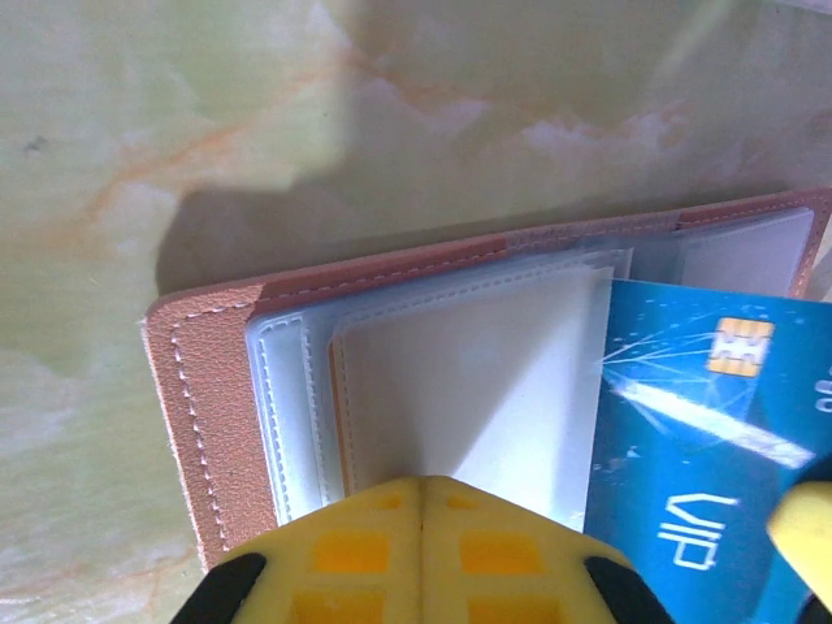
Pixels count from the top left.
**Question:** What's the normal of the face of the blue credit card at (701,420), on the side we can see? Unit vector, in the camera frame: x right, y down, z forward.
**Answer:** [-0.33, 0.34, -0.88]

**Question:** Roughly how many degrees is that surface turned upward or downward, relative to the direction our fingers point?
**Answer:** 8° up

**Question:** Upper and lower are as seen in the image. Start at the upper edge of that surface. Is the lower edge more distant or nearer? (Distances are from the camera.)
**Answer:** more distant

